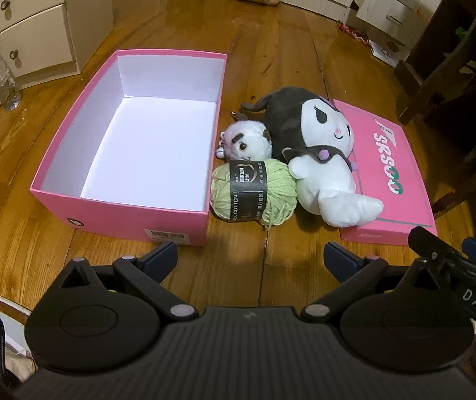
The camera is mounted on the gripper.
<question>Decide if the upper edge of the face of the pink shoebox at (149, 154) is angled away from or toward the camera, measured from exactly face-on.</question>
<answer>away from the camera</answer>
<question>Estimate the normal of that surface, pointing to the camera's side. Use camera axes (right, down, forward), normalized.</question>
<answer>x=0.16, y=-0.44, z=-0.89</answer>
